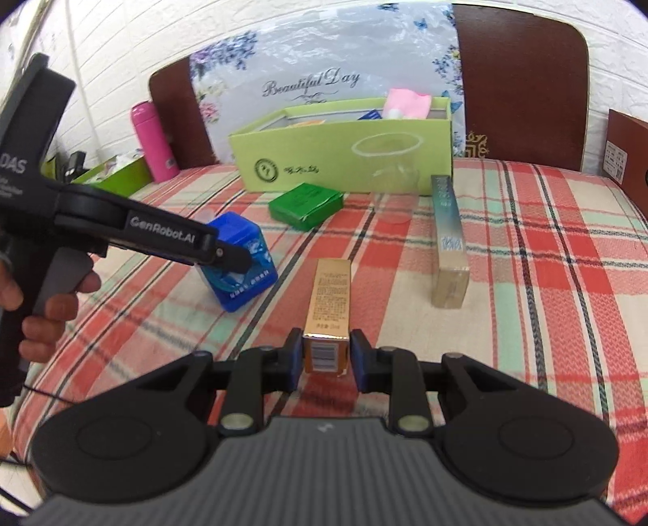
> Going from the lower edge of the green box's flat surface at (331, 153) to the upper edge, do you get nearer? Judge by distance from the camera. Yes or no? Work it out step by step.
Normal (right, down, forward): (-0.36, 0.66, -0.66)
Result: yes
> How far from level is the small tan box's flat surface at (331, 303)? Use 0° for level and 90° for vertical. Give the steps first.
Normal (right, down, forward): (-0.05, -0.83, -0.56)
Up: (-0.16, -0.76, -0.62)
Result: 9°
